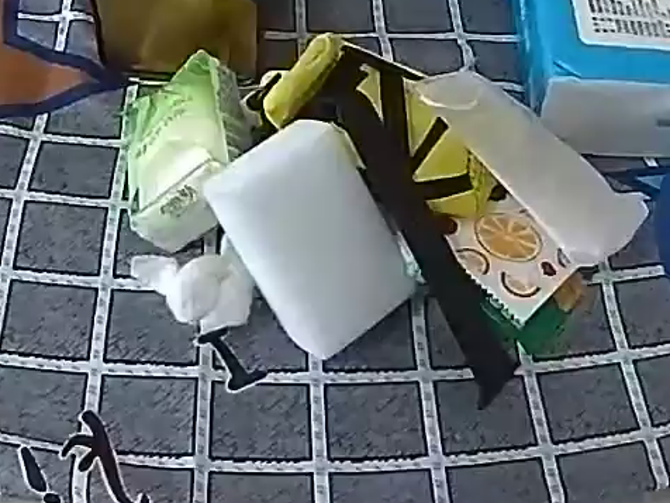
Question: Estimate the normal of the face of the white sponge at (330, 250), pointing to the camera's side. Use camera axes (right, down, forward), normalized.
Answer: [0.45, 0.21, -0.87]

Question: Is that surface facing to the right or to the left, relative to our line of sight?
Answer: Right

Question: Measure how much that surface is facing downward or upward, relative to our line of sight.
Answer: 13° down

